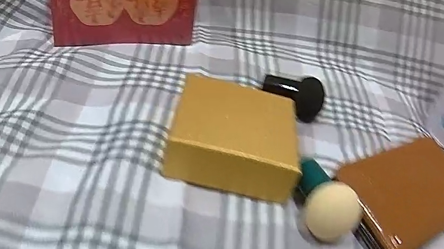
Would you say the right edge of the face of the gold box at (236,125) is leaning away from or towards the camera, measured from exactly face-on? away from the camera
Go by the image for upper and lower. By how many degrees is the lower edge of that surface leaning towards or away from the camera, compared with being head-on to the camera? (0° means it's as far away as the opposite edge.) 50 degrees towards the camera
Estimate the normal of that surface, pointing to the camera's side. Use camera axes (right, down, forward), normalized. (0.20, -0.75, -0.63)
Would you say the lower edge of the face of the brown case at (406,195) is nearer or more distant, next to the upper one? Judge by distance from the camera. nearer
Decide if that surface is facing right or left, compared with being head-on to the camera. right
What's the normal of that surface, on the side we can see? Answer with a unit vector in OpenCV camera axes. (0.20, -0.73, -0.66)
